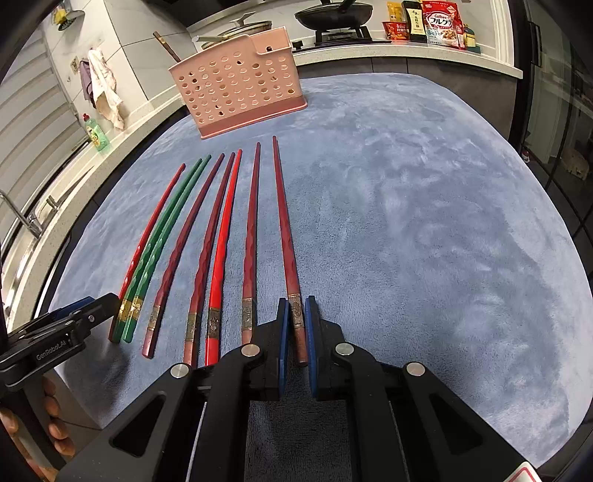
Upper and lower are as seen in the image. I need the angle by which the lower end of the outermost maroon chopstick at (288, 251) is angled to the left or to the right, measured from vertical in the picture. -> 7 deg to the right
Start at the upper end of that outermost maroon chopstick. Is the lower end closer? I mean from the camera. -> yep
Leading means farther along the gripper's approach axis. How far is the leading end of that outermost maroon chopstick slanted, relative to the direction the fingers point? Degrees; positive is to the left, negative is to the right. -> 9
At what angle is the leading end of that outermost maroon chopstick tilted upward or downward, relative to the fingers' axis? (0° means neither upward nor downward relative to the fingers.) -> 36 deg upward
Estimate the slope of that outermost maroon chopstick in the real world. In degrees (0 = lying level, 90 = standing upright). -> 1 deg
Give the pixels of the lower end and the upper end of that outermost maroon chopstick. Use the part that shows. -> (304, 365) and (274, 136)
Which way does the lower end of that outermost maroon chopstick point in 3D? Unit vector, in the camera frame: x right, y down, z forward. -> [0.12, 0.74, -0.66]
